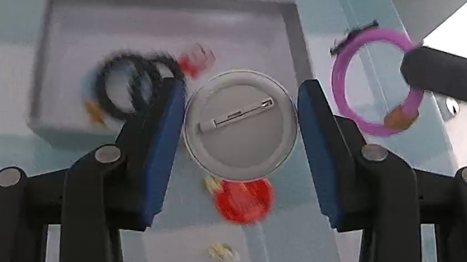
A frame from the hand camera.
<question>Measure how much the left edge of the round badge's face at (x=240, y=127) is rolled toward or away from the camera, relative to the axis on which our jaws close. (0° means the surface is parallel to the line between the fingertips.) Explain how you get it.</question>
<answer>Normal (right, down, forward): x=-0.03, y=0.04, z=-1.00
Line between the fingertips: x=1.00, y=0.00, z=0.00
Result: Away from the camera by 2°</answer>
